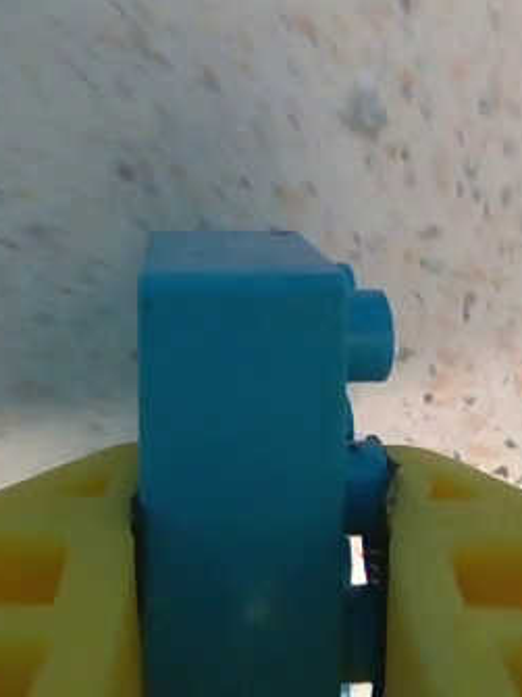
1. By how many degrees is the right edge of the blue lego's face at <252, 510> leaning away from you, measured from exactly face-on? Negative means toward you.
6
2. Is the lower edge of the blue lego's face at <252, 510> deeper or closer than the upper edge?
deeper
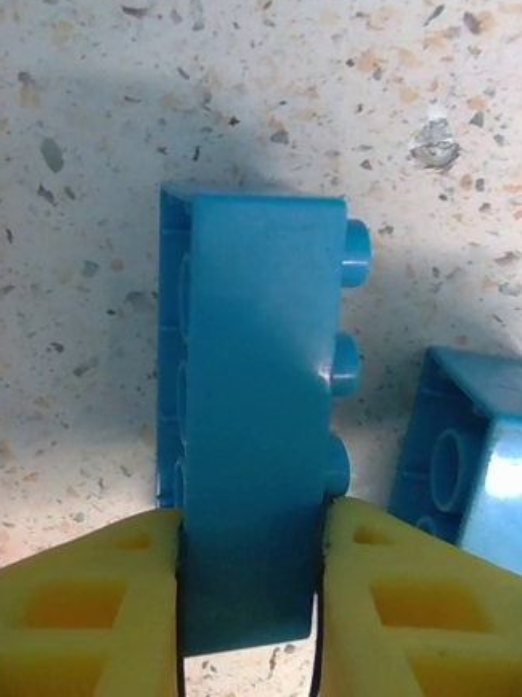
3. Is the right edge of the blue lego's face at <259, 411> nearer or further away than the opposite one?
further away
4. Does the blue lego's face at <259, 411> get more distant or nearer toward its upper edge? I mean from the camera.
nearer
